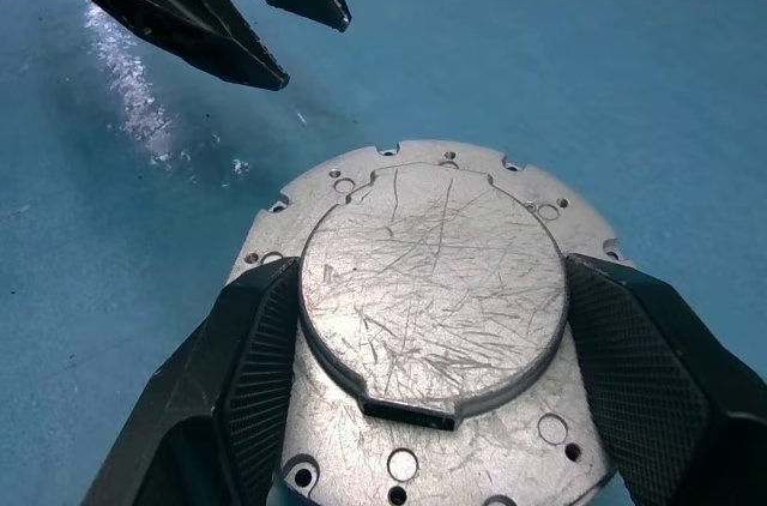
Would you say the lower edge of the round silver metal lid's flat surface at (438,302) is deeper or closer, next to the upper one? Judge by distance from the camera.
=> closer
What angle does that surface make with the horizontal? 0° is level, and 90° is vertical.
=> 3 deg
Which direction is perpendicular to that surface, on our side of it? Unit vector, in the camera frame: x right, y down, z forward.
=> x=-0.03, y=-0.60, z=-0.80
